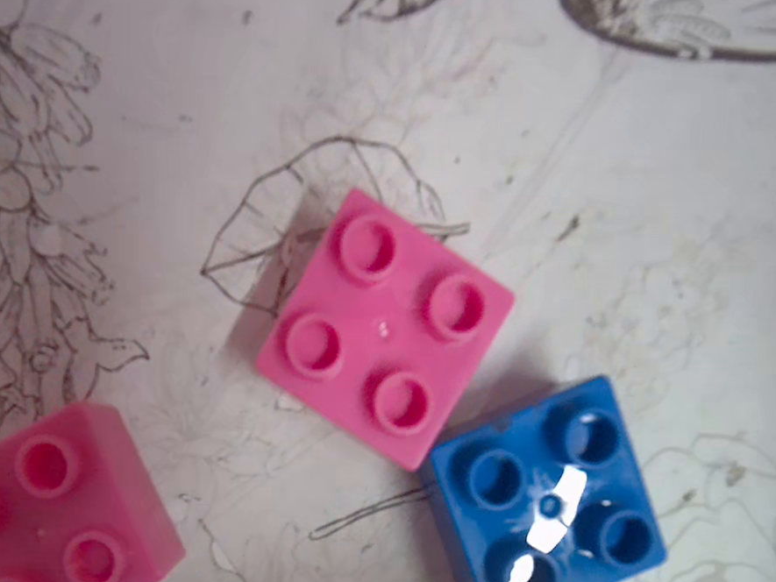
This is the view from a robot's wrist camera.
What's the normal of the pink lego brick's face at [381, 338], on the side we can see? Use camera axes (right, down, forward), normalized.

(0.13, -0.23, -0.97)

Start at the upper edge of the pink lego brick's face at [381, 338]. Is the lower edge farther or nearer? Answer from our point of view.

nearer

